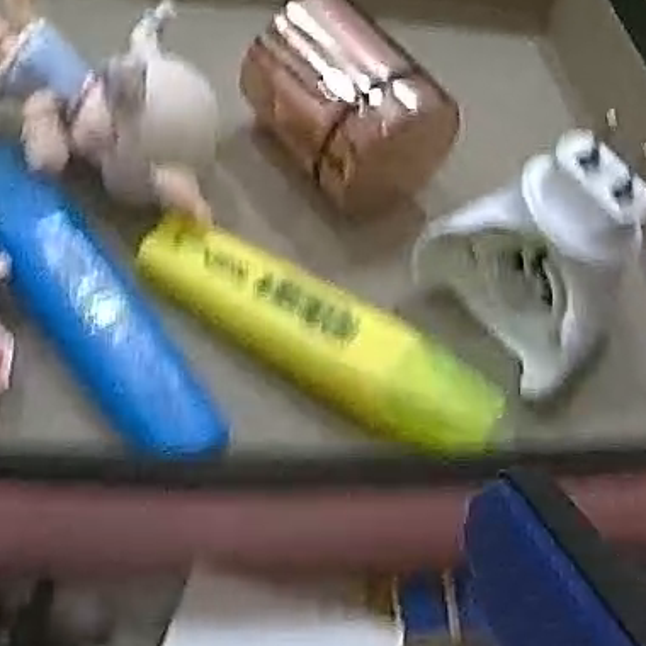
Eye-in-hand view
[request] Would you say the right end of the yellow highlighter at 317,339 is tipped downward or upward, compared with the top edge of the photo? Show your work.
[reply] Ends: right 493,443; left 140,235
Result: downward
